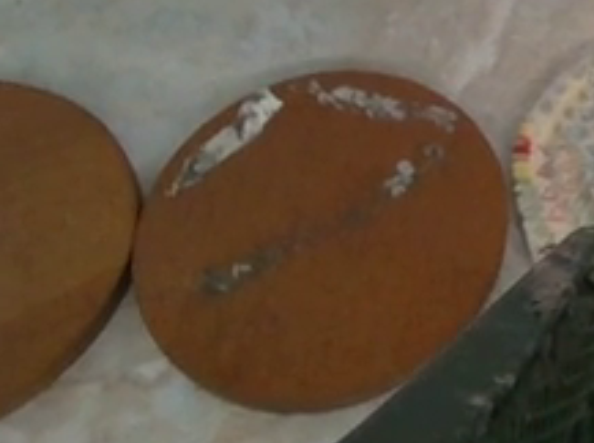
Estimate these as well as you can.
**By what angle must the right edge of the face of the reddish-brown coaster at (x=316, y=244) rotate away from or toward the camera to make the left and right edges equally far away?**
Turn it away from the camera by 7°.

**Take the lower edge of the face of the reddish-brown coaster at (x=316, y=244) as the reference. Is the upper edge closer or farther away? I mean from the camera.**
Farther away.

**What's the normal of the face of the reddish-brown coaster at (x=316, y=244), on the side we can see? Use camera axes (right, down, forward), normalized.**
[-0.12, -0.35, -0.93]

